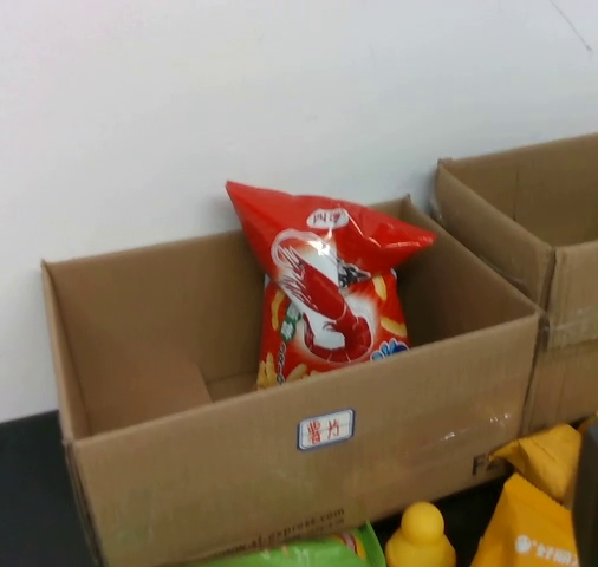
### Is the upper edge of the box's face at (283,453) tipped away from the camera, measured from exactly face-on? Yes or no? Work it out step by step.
Normal (right, down, forward): x=0.44, y=0.42, z=-0.79
Result: No

